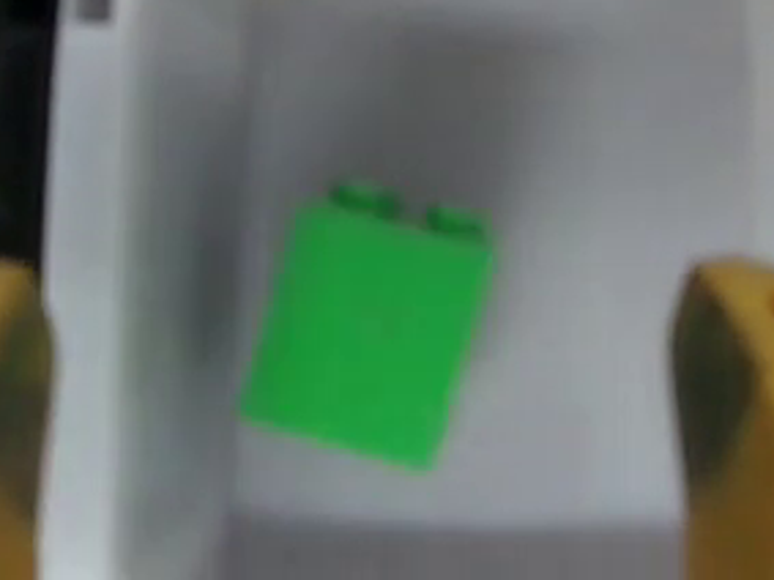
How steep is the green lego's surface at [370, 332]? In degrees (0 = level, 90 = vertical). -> 6 deg
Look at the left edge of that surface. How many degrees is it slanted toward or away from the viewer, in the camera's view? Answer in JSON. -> {"direction": "away", "degrees": 6}
